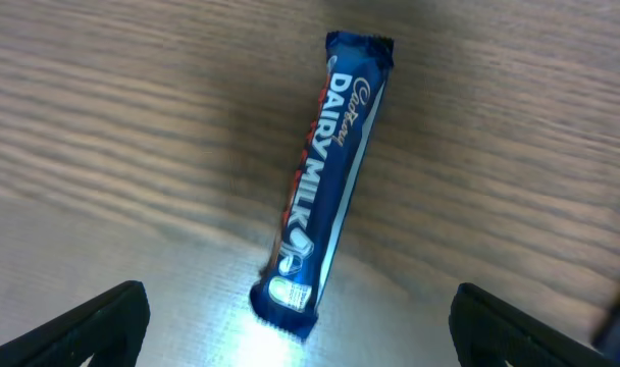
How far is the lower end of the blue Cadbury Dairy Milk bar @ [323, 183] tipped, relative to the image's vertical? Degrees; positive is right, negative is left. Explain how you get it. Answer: Ends: lower [280, 331]; upper [367, 33]
Result: -16
